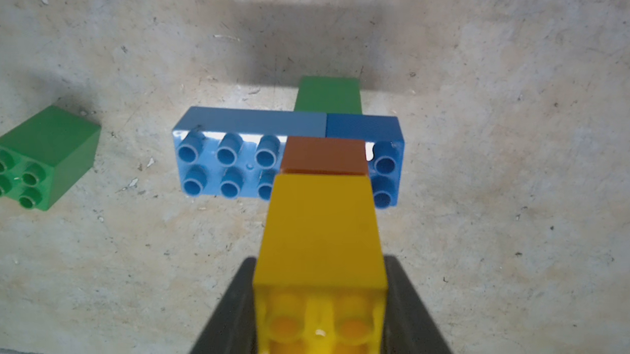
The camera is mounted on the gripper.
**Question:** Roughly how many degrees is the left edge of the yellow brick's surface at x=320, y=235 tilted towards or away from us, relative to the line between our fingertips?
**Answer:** towards us by 1 degree

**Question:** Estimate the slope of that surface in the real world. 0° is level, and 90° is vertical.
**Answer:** 89 degrees

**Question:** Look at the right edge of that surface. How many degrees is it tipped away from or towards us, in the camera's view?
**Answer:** away from us by 2 degrees

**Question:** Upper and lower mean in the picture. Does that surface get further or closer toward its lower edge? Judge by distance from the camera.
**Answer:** closer

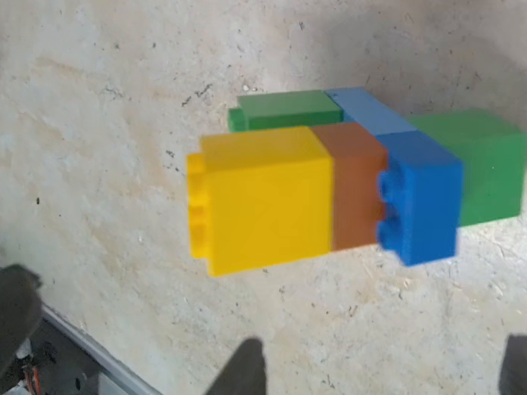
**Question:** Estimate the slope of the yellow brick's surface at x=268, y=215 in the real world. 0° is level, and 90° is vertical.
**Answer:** 47 degrees

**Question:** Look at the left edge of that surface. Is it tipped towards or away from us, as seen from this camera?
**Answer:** towards us

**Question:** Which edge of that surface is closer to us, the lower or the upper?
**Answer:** the upper edge

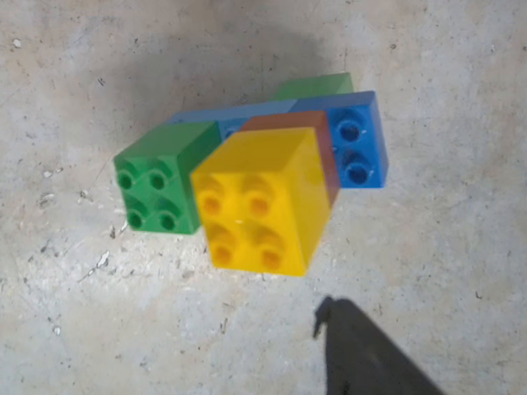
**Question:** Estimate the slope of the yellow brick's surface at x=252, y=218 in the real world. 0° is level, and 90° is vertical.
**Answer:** 33 degrees

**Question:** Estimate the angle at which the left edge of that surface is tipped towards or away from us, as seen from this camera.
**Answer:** away from us by 15 degrees

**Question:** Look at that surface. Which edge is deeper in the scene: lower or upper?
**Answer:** the lower edge

